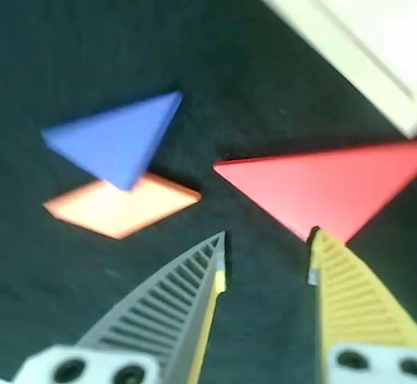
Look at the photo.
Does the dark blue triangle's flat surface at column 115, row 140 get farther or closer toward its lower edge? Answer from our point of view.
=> Farther
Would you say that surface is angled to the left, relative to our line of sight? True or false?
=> True
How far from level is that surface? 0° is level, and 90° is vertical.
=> 5 degrees
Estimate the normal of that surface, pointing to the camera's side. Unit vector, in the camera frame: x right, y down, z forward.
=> x=-0.22, y=0.32, z=-0.92
